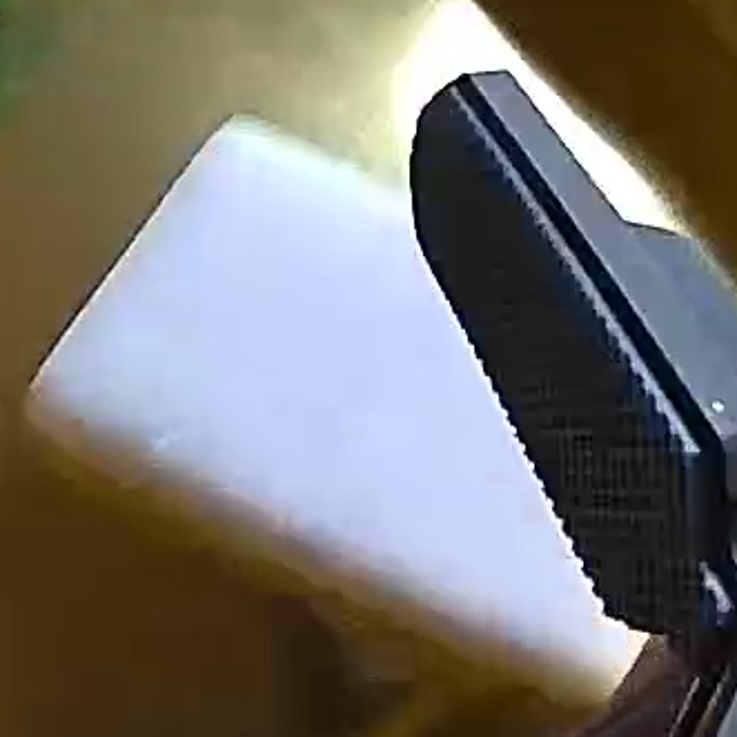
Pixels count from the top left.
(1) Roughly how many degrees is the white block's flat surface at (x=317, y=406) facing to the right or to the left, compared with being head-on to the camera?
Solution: 5 deg right.
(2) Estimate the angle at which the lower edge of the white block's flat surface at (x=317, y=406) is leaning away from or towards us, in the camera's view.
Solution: 20 deg towards.
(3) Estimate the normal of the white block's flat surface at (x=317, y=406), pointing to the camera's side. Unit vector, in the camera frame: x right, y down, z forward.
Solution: [0.11, -0.37, -0.92]
